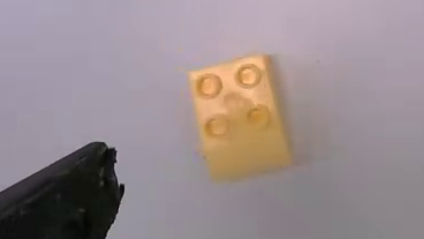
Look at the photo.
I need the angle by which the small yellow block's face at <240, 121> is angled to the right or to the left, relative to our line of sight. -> Left by 9°
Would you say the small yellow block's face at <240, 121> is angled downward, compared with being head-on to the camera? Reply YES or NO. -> YES
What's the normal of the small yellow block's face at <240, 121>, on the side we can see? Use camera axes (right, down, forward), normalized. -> (-0.22, 0.15, -0.97)
